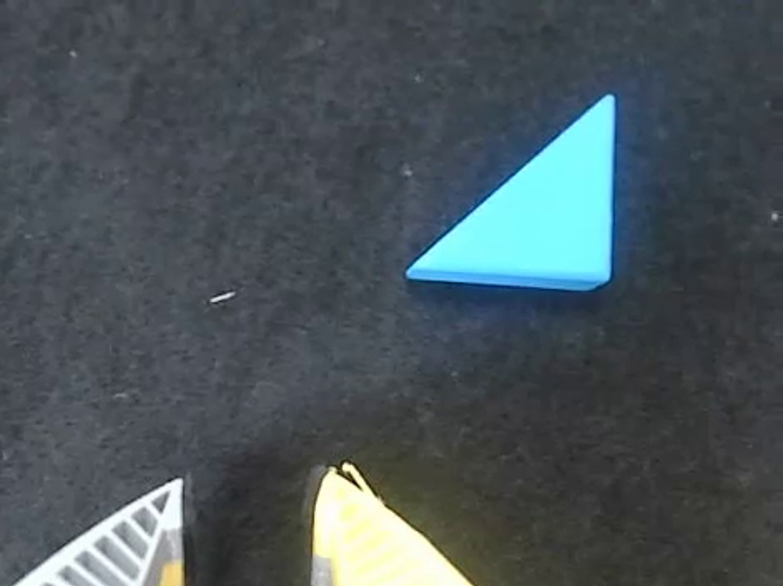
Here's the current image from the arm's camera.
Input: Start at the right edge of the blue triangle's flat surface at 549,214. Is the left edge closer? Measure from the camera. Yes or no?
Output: yes
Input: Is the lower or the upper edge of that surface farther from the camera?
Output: upper
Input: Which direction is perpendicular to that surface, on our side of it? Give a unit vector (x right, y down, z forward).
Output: x=0.22, y=-0.12, z=-0.97
